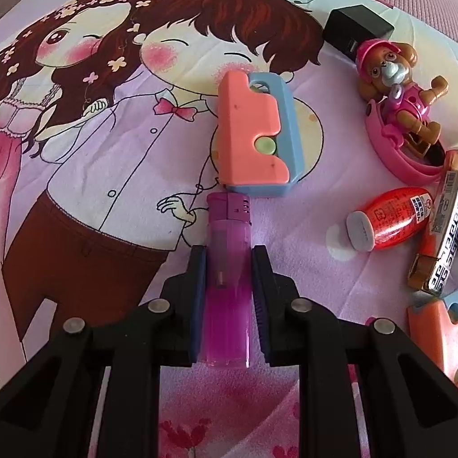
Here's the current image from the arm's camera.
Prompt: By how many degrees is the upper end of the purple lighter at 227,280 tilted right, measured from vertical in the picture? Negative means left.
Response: 3

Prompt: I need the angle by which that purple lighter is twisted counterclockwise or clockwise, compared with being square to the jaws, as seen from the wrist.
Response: Clockwise by 3°.

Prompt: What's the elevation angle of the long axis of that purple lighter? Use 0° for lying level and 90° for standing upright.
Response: 3°.

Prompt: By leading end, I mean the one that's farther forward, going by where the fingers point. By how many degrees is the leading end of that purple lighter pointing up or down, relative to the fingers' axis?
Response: Up by 55°.

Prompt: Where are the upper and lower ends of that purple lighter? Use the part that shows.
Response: 231,192 and 222,367

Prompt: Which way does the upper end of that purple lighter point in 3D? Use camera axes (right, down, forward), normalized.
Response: [0.05, -0.98, 0.17]

